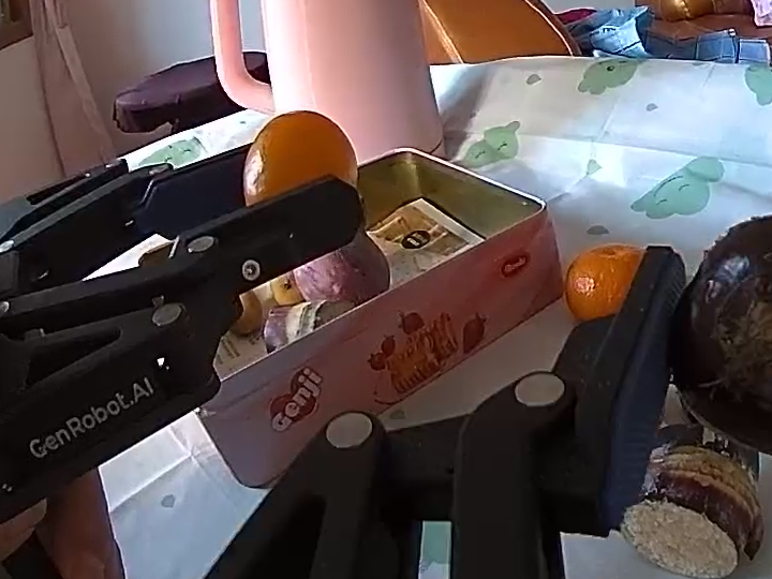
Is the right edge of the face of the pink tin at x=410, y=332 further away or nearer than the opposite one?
Further away
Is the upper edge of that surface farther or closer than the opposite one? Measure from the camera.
Closer
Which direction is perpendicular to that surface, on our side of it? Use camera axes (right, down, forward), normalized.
(0.47, 0.29, -0.83)
